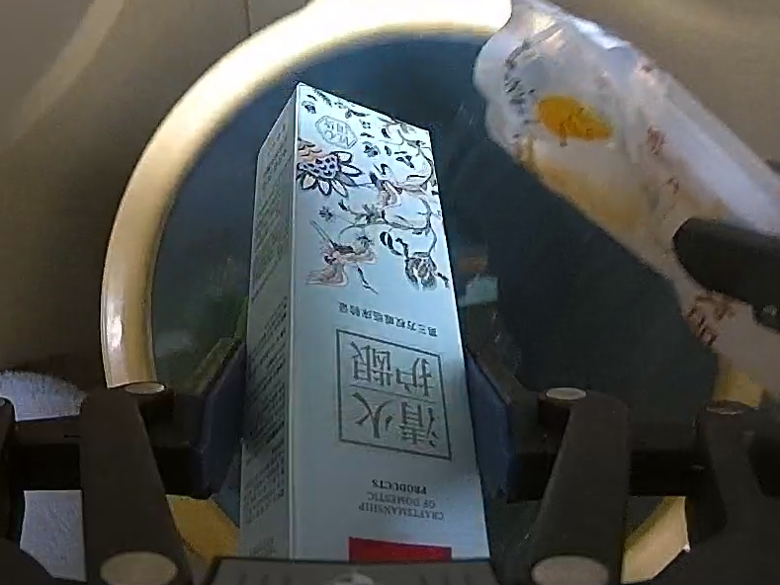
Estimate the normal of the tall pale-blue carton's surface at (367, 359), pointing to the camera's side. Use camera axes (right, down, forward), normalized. (0.44, -0.55, -0.71)
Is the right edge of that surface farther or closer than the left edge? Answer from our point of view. Farther.
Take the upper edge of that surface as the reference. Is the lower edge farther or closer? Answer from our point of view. Closer.
